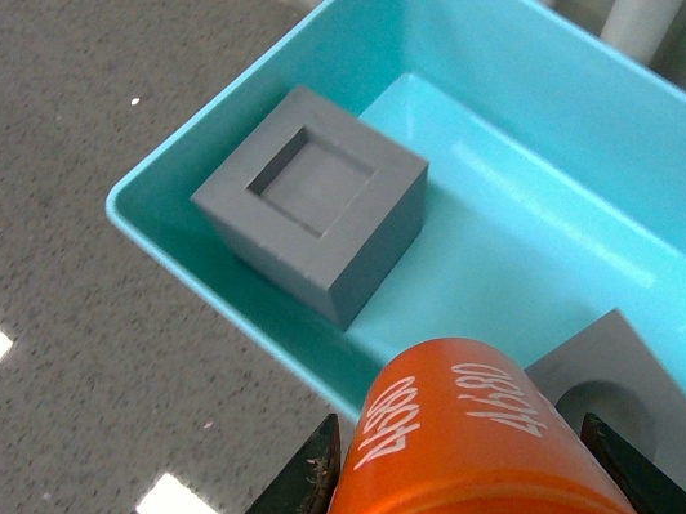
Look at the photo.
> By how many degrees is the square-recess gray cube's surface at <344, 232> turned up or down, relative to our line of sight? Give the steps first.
Normal (right, down, forward): (-0.09, -0.41, -0.91)
Result: Up by 27 degrees
